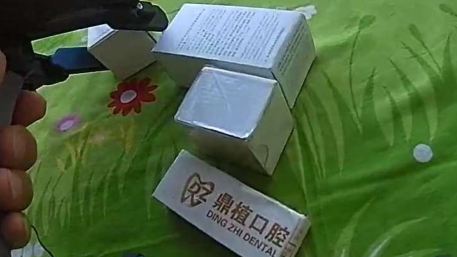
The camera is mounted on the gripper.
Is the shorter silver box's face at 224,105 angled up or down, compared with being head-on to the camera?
up
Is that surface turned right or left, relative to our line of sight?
left
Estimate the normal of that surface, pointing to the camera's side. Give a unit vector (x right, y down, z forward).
x=-0.36, y=-0.47, z=-0.80
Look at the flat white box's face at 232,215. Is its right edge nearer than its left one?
yes
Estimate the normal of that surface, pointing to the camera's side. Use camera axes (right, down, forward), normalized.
x=-0.38, y=-0.43, z=-0.82
